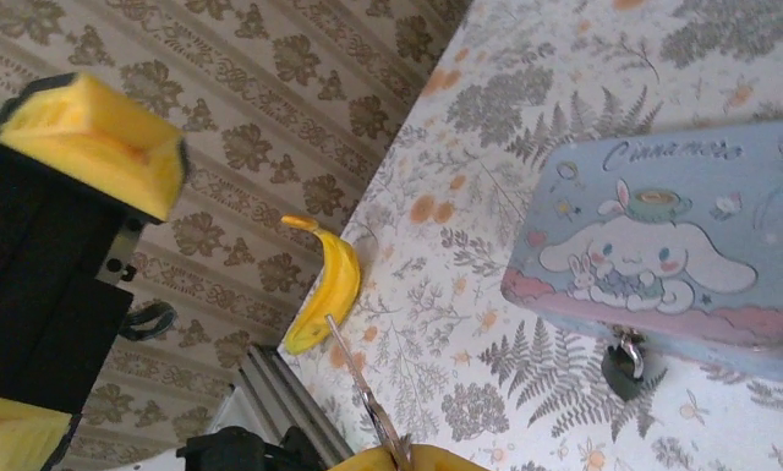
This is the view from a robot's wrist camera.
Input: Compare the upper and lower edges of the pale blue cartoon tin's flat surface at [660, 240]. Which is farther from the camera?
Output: Upper
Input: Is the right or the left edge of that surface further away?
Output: Left
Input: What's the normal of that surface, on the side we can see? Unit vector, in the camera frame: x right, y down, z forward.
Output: [-0.71, -0.43, -0.56]
